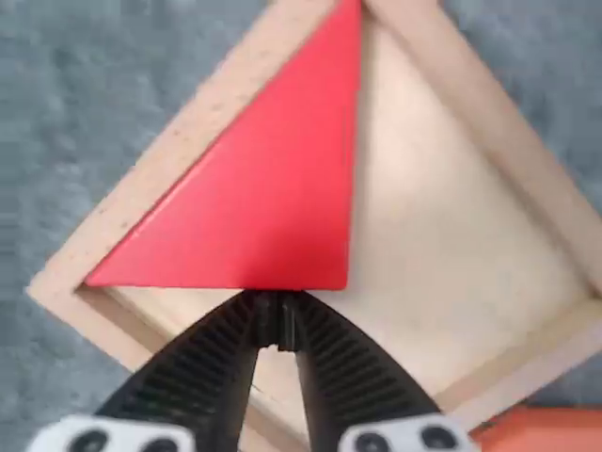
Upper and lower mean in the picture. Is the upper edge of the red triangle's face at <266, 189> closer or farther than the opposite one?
closer
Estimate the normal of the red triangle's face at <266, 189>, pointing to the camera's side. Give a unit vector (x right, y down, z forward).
[-0.02, 0.34, -0.94]
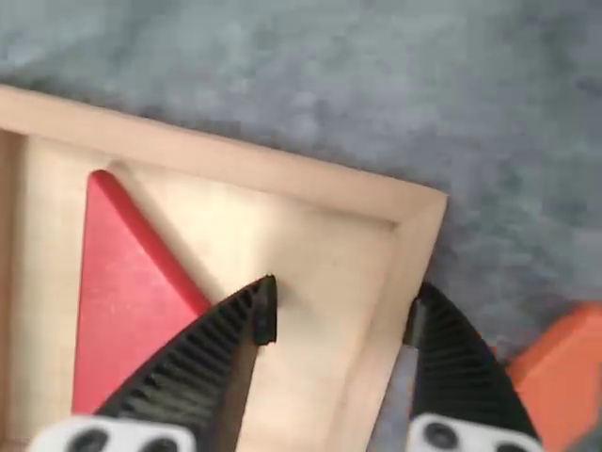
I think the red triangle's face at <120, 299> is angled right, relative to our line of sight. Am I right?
no
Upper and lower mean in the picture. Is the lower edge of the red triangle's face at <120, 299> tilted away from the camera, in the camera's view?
yes
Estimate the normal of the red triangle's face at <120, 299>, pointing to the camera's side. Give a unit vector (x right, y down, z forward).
[-0.15, 0.27, -0.95]
